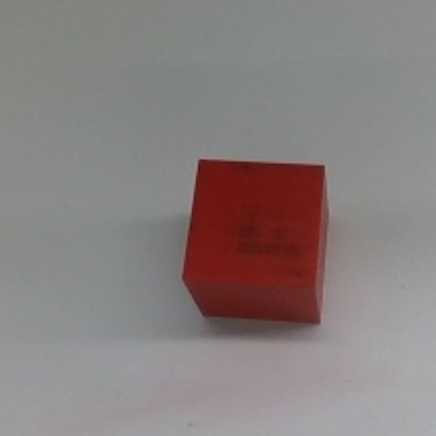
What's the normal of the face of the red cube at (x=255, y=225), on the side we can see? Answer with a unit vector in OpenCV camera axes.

x=-0.11, y=-0.34, z=-0.93

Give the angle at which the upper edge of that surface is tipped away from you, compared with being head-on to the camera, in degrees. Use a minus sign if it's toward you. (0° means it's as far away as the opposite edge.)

20

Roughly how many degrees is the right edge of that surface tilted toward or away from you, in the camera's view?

toward by 5 deg

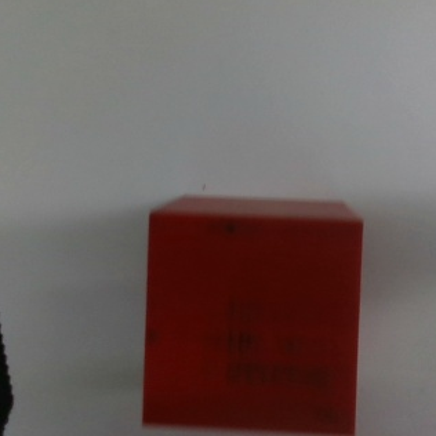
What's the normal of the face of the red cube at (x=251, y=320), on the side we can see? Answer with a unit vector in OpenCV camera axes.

x=-0.06, y=0.12, z=-0.99

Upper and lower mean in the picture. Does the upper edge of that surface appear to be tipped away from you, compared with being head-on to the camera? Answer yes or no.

no

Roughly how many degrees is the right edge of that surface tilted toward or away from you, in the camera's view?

0 deg

